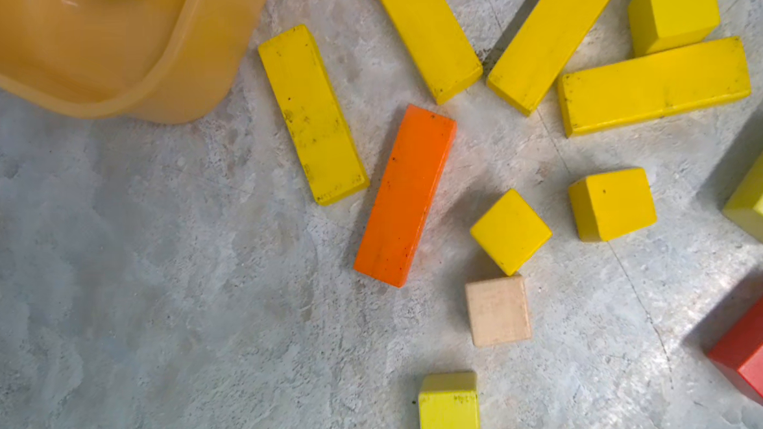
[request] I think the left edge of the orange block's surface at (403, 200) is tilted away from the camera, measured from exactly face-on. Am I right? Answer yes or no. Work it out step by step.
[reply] Normal (right, down, forward): [-0.23, -0.05, -0.97]
Result: Yes.
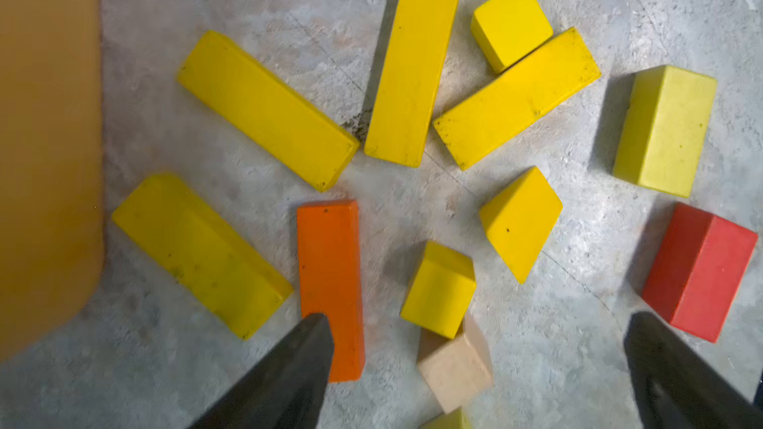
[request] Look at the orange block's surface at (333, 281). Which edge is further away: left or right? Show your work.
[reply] Normal (right, down, forward): [-0.20, 0.25, -0.95]
Result: The left edge.
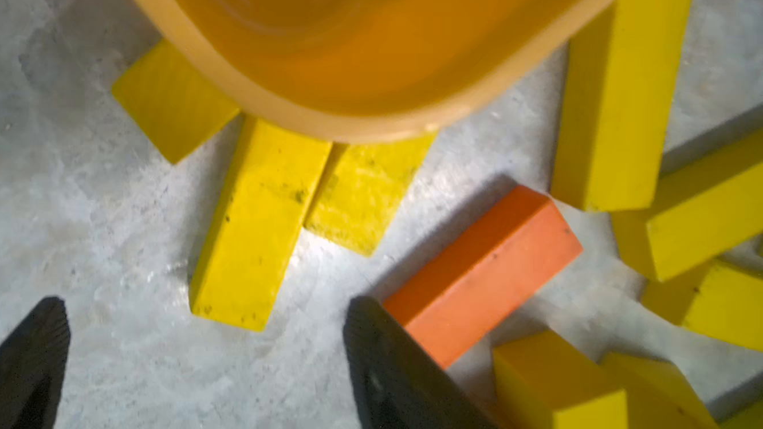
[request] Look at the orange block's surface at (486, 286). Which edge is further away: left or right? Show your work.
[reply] Normal (right, down, forward): [0.47, 0.43, -0.77]
Result: The right edge.
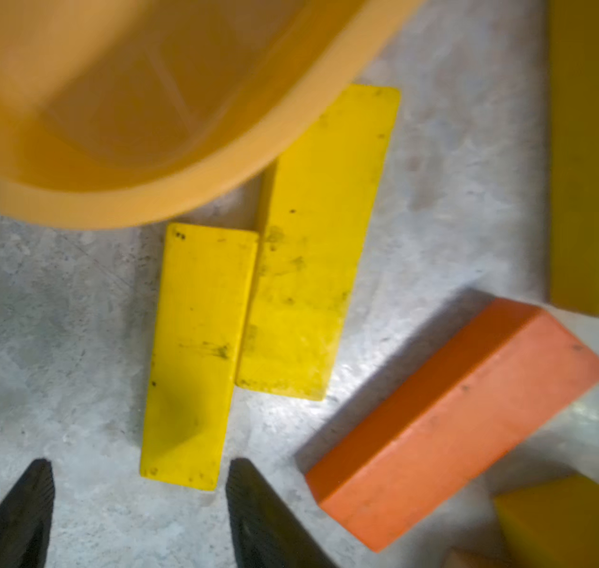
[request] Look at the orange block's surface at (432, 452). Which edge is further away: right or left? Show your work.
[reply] Normal (right, down, forward): [0.30, 0.19, -0.94]
Result: The right edge.
